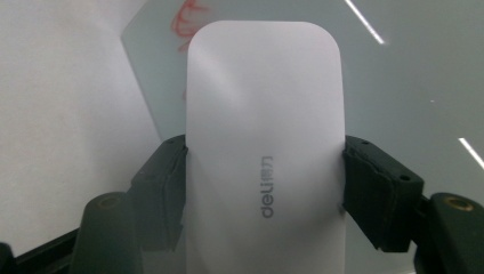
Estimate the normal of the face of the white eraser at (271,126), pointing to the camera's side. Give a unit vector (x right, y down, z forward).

x=0.04, y=-0.21, z=-0.98

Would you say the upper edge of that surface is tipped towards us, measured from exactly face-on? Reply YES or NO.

NO

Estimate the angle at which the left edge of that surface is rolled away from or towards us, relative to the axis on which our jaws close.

2° towards us

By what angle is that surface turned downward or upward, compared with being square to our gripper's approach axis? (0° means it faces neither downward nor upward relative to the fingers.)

30° upward

